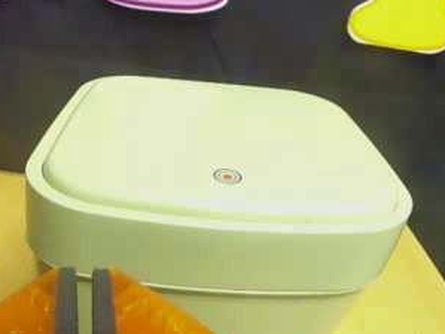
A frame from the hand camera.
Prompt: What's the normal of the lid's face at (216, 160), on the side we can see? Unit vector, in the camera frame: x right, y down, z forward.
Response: (0.15, -0.87, -0.48)

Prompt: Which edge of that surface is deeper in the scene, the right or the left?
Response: right

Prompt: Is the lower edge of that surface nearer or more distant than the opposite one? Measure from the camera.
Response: nearer

